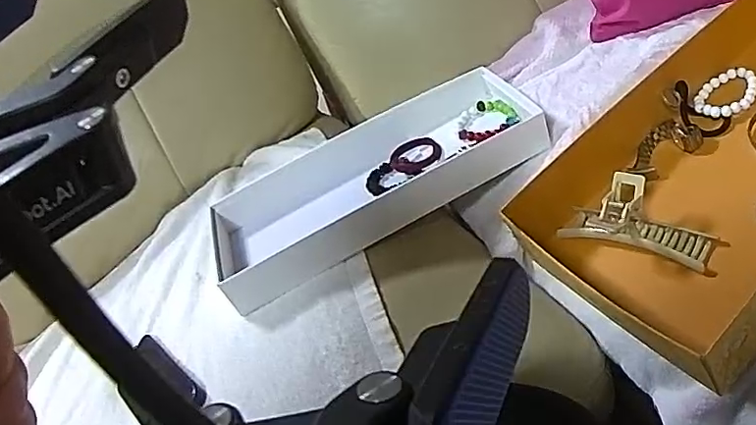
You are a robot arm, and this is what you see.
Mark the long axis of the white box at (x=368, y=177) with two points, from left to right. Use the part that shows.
(x=210, y=270) and (x=531, y=88)
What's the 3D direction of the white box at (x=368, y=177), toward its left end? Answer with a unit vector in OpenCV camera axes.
x=-0.87, y=0.49, z=-0.01
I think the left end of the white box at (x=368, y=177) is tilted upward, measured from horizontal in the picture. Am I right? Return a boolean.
false
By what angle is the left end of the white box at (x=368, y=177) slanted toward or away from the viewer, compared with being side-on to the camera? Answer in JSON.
{"direction": "toward", "degrees": 2}
